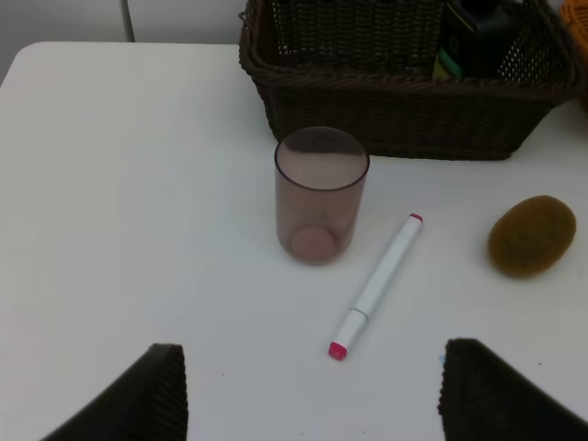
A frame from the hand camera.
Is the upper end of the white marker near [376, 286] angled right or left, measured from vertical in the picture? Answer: right
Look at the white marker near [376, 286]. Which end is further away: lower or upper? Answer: the upper end
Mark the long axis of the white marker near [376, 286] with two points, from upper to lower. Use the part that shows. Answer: [418, 215] and [334, 358]
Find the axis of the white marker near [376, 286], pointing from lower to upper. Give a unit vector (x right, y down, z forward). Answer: [0.51, -0.65, 0.57]
